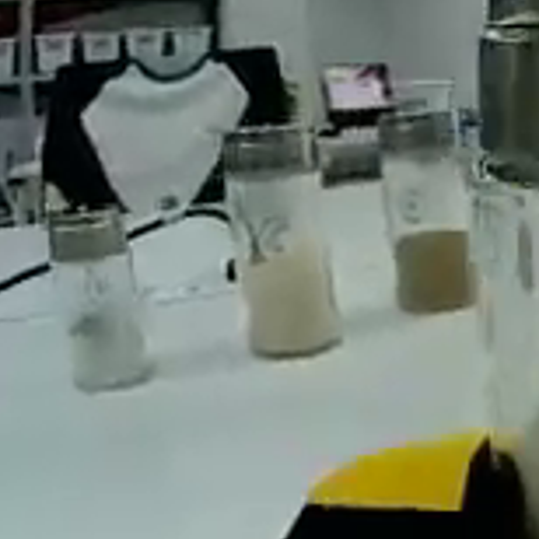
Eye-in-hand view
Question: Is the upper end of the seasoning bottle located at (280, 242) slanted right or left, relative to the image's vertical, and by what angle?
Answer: 9° left

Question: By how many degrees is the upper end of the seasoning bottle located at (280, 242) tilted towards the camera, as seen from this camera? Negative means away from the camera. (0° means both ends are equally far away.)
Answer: 10

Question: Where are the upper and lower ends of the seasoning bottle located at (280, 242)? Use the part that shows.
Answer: (265, 127) and (300, 356)

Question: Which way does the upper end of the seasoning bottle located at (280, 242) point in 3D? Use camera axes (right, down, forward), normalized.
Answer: x=-0.15, y=-0.97, z=-0.20

